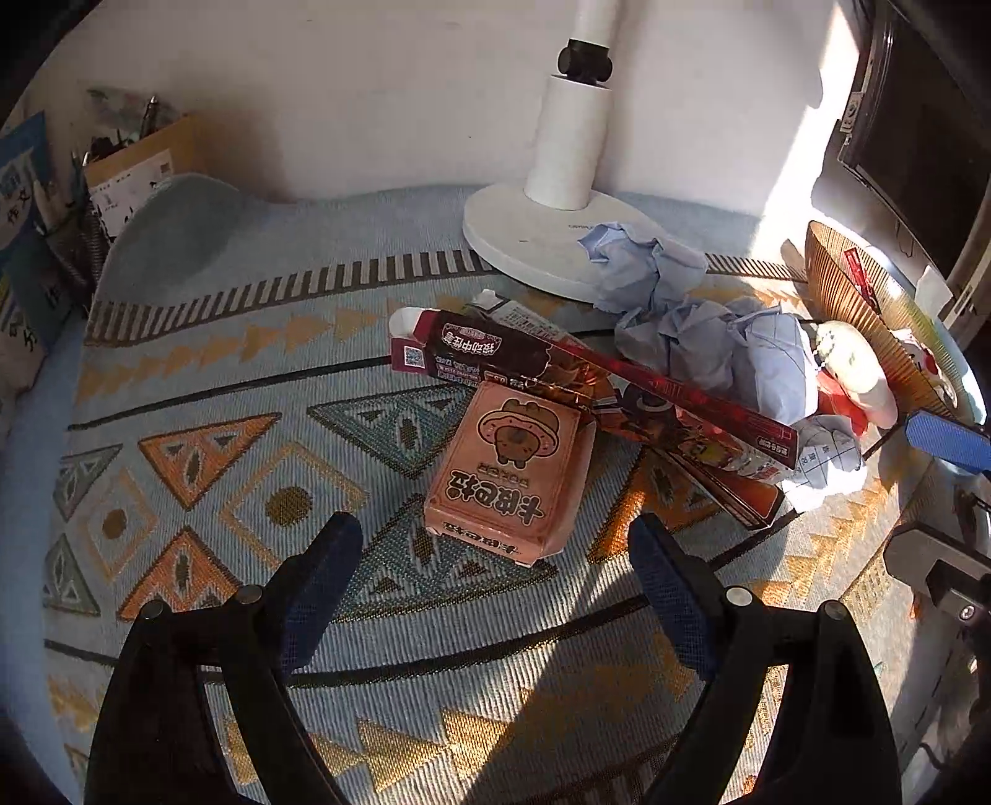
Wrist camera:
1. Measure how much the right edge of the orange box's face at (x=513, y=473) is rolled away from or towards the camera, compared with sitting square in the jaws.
Away by 5 deg.
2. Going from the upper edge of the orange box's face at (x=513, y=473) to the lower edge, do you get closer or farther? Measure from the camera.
Closer.
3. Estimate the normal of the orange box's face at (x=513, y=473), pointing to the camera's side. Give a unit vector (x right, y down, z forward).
[0.11, -0.57, -0.81]
